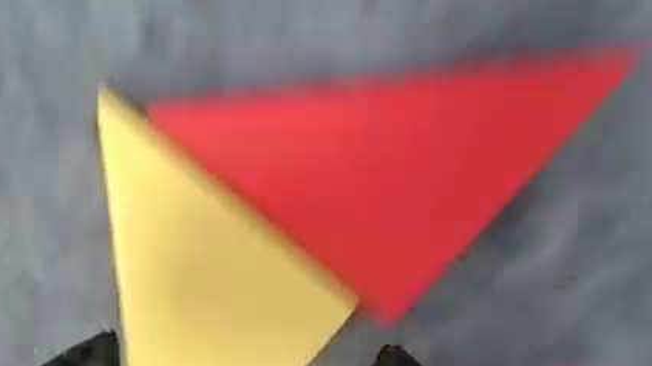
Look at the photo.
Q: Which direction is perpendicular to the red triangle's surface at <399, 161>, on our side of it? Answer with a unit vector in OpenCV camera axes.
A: [0.20, 0.09, -0.98]
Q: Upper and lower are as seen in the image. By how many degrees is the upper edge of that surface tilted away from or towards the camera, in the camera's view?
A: 4 degrees towards
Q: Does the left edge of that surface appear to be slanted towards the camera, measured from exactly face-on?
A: yes
